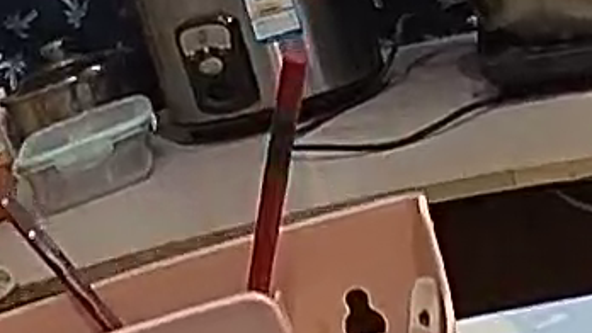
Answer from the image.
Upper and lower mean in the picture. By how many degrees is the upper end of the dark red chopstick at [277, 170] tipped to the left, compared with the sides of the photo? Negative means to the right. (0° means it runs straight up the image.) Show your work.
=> Ends: upper [297, 48]; lower [257, 293]
Result: -9
